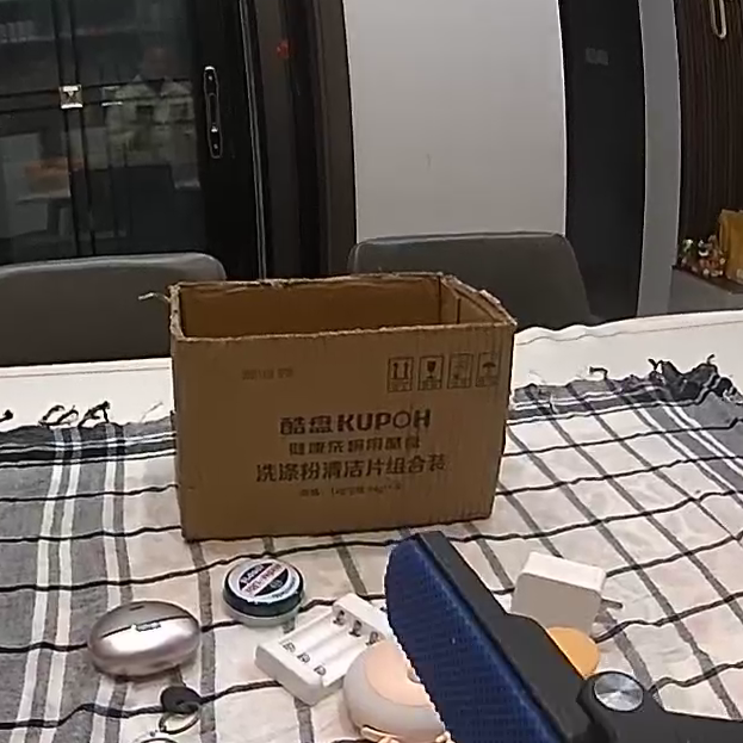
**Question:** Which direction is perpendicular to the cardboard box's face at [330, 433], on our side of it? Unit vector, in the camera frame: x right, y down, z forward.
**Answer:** [0.23, 0.37, -0.90]

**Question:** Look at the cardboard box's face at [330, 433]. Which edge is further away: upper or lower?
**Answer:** Lower

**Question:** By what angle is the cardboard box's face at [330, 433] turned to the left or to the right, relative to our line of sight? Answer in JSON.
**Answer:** {"direction": "right", "degrees": 11}

